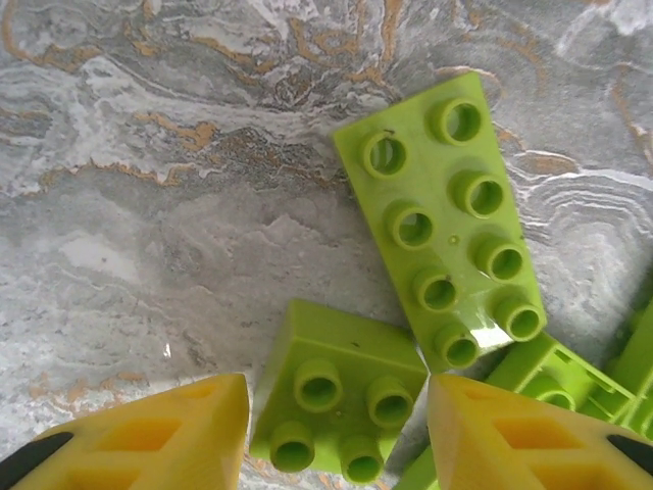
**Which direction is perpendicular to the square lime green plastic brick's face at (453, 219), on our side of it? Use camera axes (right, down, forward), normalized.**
(0.08, 0.28, -0.96)

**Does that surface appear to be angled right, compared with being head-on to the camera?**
Yes

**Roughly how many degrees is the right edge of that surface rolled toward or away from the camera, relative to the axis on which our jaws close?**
Away by 6 degrees

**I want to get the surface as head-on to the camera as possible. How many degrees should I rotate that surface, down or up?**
Turn it up by 14 degrees

